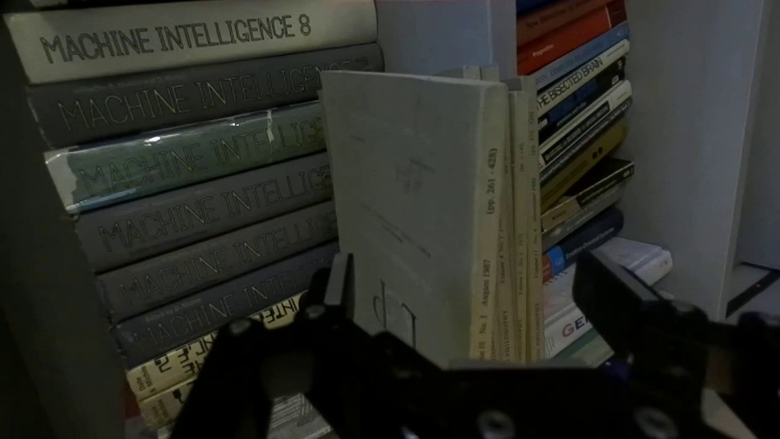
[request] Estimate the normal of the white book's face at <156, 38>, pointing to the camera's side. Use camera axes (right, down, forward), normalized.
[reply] x=0.52, y=0.22, z=-0.82
